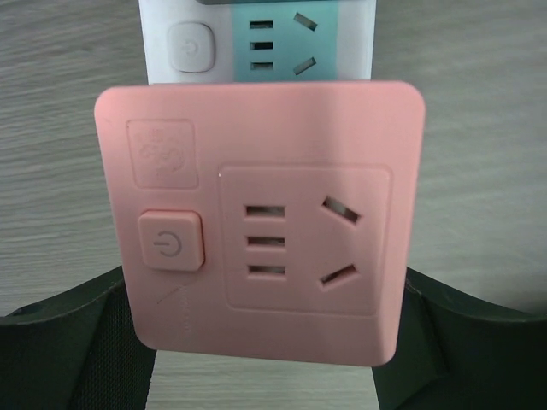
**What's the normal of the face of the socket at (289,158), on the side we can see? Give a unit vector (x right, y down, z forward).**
[-0.12, 0.33, -0.94]

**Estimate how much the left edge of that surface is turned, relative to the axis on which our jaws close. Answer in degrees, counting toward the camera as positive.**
-7

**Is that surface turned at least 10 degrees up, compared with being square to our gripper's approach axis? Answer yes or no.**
Yes

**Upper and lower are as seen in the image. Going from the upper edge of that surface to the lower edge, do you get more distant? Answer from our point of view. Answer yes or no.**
Yes

